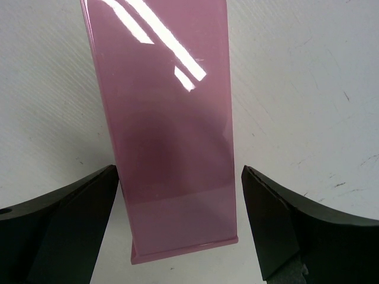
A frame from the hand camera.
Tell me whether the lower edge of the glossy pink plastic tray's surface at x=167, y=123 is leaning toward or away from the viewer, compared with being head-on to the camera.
Away
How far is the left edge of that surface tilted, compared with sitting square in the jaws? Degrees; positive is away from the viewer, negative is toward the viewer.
-11
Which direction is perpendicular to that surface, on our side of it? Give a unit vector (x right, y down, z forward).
x=0.18, y=0.29, z=-0.94
